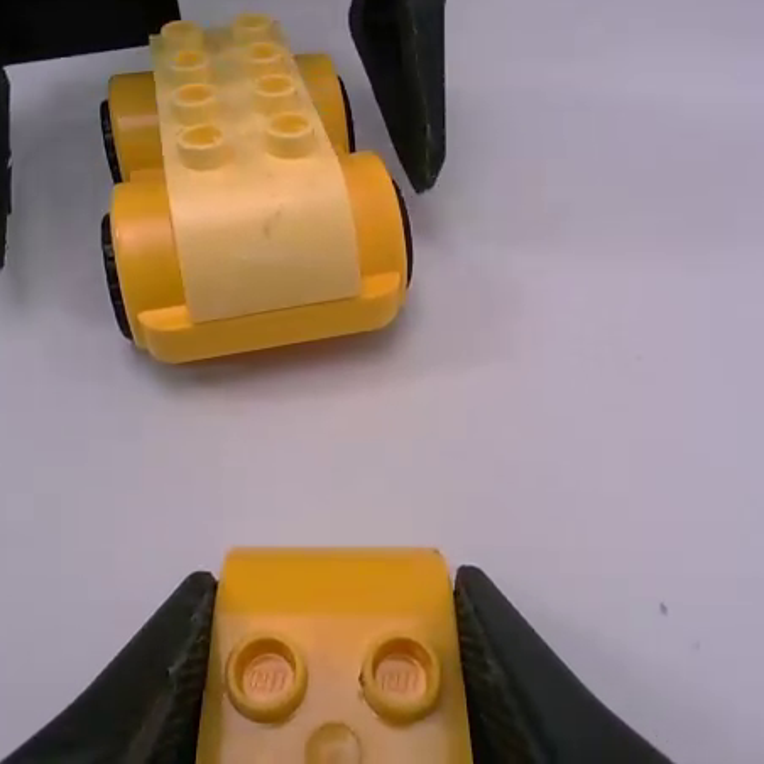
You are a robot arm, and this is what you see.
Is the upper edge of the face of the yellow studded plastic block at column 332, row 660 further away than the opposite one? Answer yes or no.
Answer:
Yes
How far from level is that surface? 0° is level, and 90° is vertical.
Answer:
3°
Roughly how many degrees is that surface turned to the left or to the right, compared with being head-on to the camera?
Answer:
2° to the right
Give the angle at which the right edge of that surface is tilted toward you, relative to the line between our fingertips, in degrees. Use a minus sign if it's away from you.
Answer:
-3
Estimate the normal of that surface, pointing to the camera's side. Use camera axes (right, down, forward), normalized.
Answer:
[0.08, -0.65, -0.75]
